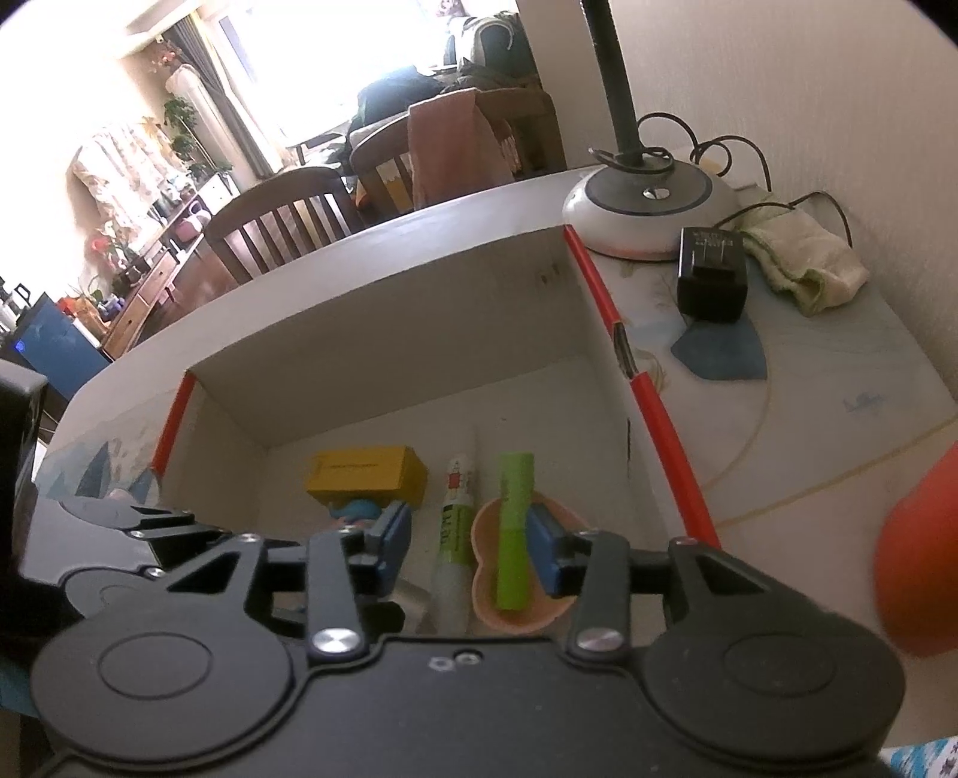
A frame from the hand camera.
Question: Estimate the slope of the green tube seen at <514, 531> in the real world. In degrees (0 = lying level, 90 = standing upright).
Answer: 16 degrees

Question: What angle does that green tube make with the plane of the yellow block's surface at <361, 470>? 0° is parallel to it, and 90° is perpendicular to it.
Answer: 15 degrees

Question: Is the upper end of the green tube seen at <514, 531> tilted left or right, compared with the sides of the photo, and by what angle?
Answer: 3 degrees right

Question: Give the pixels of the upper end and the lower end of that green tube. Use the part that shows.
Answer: <517, 453> and <510, 610>

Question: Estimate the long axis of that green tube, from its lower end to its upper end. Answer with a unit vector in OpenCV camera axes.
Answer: x=0.05, y=-0.93, z=0.36

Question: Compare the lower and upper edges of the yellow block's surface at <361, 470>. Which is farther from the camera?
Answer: The upper edge

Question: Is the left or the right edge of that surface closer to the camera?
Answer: The right edge

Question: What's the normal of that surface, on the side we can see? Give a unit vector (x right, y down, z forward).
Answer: x=-0.29, y=-0.58, z=-0.76

